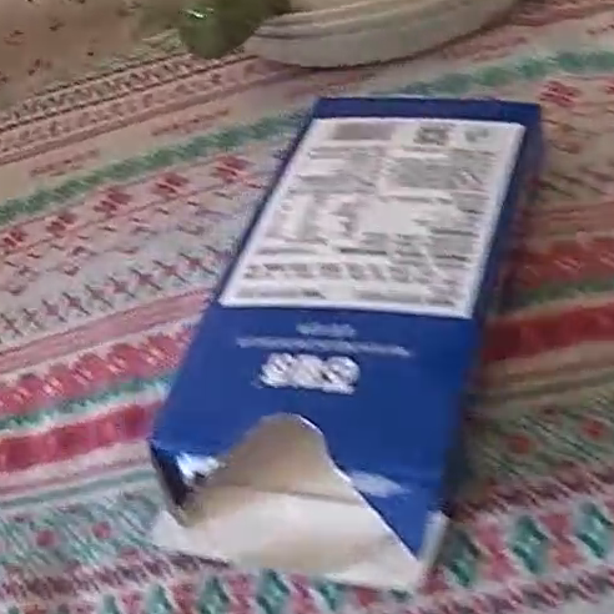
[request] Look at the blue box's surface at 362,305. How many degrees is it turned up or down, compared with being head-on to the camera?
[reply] 43° up
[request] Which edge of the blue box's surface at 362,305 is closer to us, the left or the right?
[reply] Right
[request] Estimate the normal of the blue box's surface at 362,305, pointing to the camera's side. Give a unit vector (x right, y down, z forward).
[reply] [-0.29, -0.65, -0.70]
